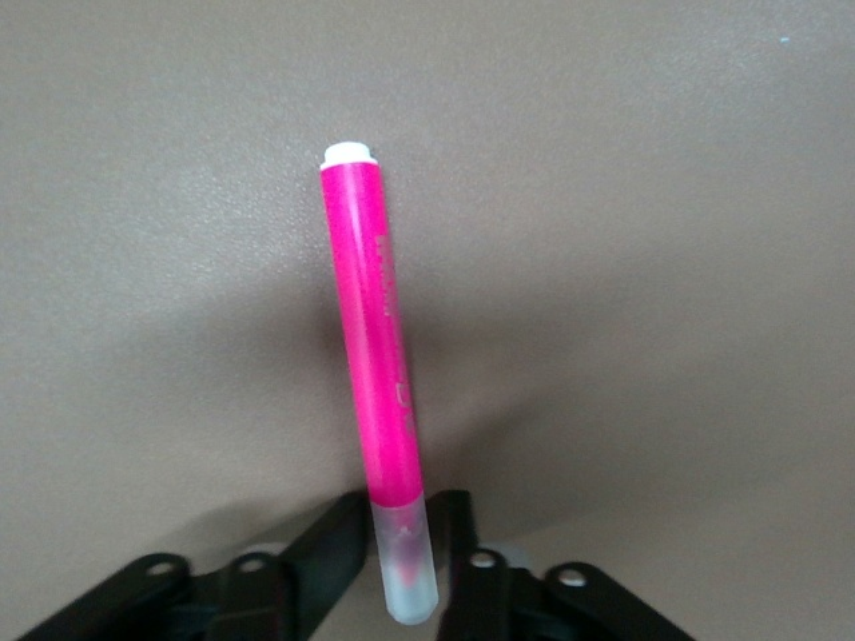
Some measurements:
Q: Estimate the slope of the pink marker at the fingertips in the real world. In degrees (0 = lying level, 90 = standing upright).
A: 0 degrees
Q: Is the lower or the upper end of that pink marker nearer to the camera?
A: upper
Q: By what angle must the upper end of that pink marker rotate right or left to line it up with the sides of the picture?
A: turn it right by 8 degrees
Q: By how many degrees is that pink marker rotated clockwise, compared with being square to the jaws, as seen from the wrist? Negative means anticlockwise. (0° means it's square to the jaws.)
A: -6
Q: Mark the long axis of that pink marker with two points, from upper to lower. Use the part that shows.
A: (345, 143) and (414, 624)
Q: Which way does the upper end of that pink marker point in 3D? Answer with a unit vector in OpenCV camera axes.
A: [-0.12, -0.98, -0.14]
